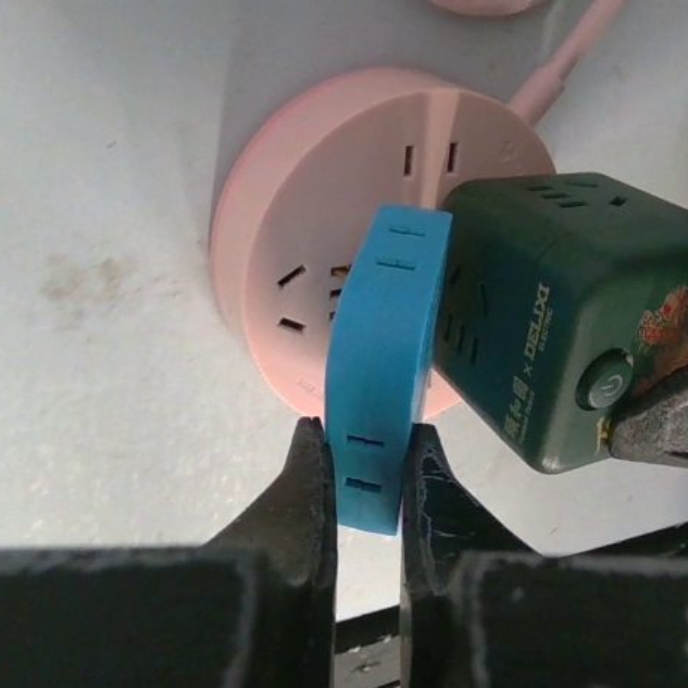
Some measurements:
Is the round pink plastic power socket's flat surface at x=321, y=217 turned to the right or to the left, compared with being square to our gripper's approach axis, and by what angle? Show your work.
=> Normal (right, down, forward): x=0.41, y=0.48, z=-0.78
Fingers: x=0.04, y=-0.76, z=0.65
Result: 28 degrees right
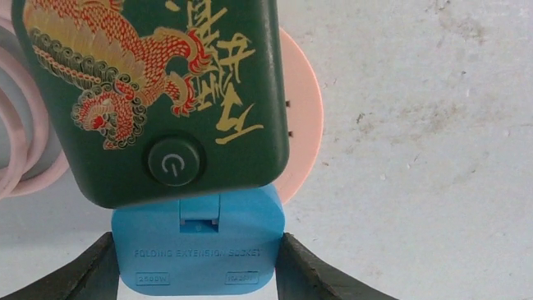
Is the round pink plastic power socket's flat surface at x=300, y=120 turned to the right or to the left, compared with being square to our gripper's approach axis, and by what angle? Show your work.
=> Normal (right, down, forward): x=0.18, y=0.37, z=-0.91
Fingers: x=-0.12, y=-0.68, z=0.72
Result: 2 degrees right
